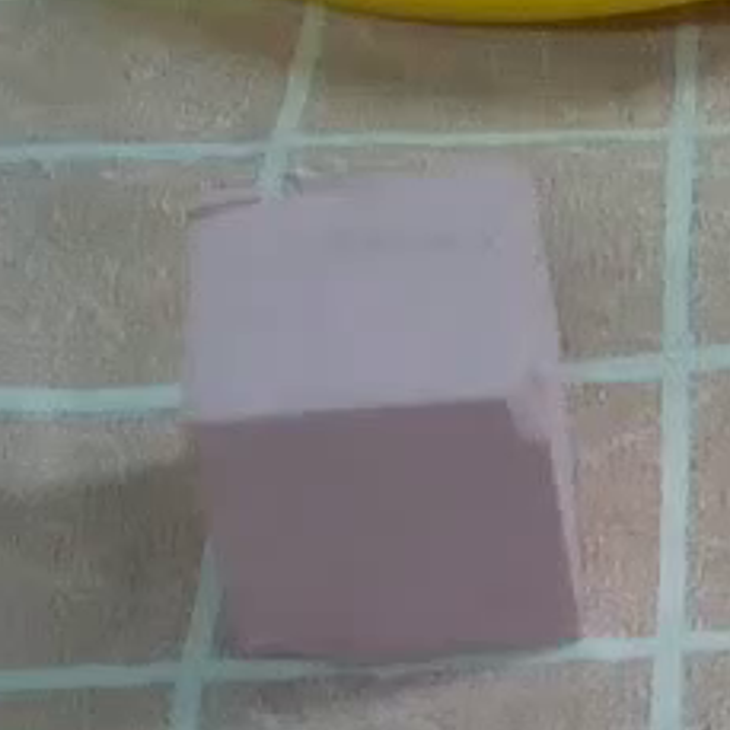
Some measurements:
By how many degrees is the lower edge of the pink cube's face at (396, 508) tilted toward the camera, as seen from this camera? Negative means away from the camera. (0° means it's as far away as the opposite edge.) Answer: -46
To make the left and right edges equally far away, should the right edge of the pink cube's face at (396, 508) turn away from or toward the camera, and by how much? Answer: Turn it 3° away from the camera
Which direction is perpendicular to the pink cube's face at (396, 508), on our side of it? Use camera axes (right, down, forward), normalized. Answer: (-0.05, 0.68, -0.73)
